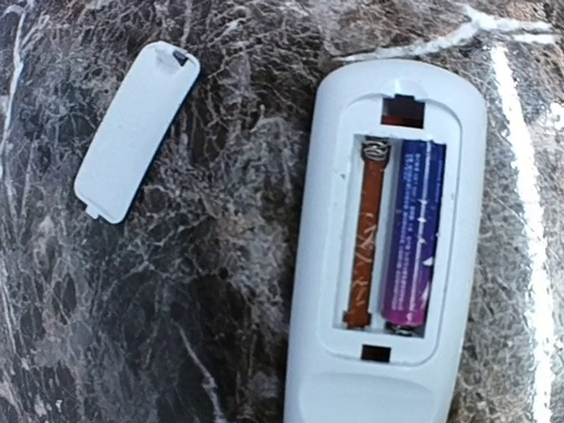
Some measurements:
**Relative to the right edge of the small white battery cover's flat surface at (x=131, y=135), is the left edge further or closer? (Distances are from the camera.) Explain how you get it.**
Normal (right, down, forward): [-0.24, -0.03, -0.97]
Result: Further.

